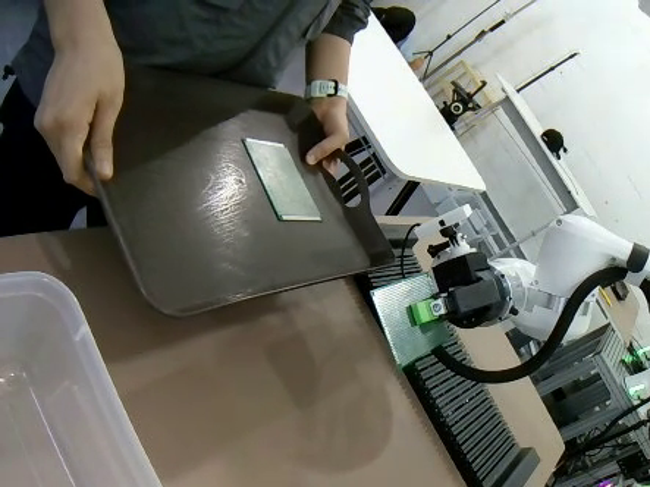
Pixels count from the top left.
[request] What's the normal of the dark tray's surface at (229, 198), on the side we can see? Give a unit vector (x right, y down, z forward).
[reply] x=0.67, y=-0.52, z=-0.53
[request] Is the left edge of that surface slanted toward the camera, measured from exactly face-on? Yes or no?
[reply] yes
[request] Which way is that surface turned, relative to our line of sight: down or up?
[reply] up
